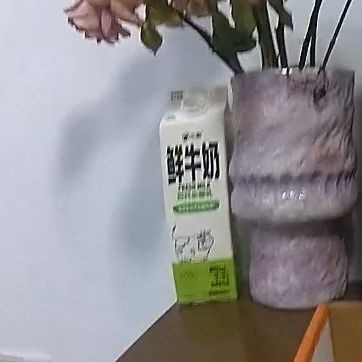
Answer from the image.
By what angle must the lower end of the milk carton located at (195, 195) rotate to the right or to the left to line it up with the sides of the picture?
turn it to the left by 4°
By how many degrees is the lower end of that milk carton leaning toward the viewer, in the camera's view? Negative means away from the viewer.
-7
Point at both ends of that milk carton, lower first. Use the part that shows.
(207, 302) and (192, 88)
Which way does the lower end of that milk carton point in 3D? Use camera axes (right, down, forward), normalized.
(0.10, 0.99, 0.09)
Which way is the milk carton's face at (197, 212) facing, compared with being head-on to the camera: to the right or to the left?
to the left
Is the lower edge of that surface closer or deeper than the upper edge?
deeper
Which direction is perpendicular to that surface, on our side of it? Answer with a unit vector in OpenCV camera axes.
(-0.24, 0.12, -0.96)
